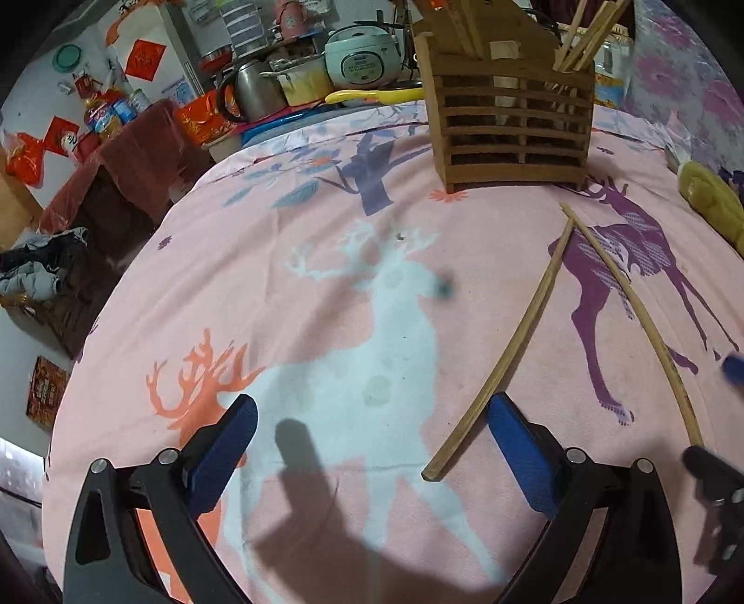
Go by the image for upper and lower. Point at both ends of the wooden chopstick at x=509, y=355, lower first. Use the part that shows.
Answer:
x=424, y=479 and x=572, y=219
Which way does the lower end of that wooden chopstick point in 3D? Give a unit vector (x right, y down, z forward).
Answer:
x=-0.65, y=0.66, z=-0.39
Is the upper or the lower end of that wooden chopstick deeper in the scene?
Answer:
The upper end.
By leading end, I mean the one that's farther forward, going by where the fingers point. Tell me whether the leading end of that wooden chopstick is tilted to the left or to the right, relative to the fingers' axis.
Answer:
To the right.
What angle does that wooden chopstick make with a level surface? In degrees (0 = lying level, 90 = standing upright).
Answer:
0 deg.
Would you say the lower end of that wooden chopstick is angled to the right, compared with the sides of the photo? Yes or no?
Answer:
No.
